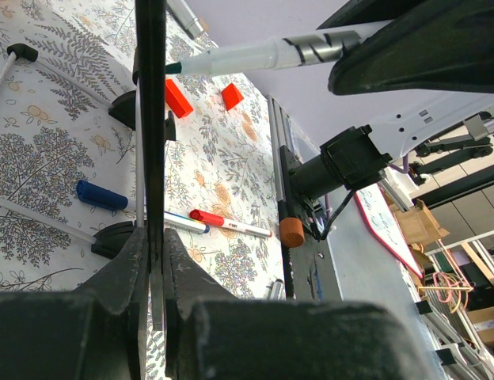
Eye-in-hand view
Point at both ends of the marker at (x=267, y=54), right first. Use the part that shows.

(x=389, y=34) and (x=165, y=71)

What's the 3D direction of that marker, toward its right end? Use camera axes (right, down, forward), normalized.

(0.93, -0.19, 0.31)

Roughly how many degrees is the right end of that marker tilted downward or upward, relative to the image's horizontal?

9 degrees up

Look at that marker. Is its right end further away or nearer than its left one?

further away

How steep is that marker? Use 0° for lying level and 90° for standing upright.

44 degrees

